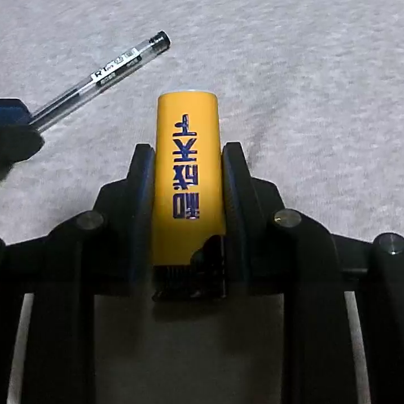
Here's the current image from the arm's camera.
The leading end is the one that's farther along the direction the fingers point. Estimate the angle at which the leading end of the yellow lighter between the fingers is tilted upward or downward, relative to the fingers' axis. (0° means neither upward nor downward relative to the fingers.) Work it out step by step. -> Ends: upper (190, 90); lower (185, 268)
Axis, lower to upper (right, down, forward): x=0.00, y=-0.96, z=0.28
Fingers: x=-0.04, y=-0.61, z=0.79
Result: upward by 36°
